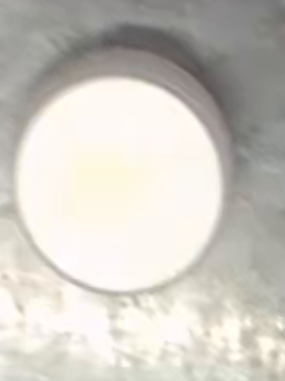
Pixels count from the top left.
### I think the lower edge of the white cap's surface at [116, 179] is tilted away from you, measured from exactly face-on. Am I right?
Yep.

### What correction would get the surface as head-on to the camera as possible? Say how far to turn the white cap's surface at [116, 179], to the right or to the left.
Turn it right by 3°.

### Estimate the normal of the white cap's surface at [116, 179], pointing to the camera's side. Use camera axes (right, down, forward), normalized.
[-0.02, 0.25, -0.97]

